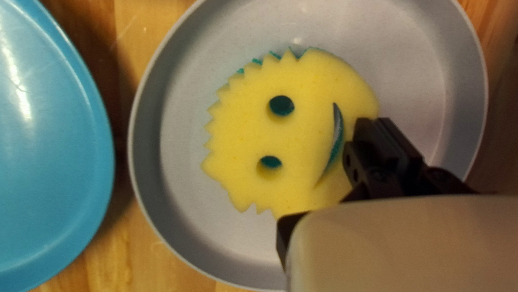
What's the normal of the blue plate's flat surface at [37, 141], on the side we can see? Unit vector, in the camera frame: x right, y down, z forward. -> (0.17, 0.38, -0.91)
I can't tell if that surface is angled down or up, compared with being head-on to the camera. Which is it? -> down
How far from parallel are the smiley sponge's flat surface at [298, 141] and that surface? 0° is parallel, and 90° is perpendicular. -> 12 degrees
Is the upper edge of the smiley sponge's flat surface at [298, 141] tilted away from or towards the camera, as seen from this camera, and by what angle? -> towards by 15 degrees
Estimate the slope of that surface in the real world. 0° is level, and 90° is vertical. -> 13 degrees
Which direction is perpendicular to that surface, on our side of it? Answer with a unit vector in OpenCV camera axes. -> (-0.01, 0.28, -0.96)
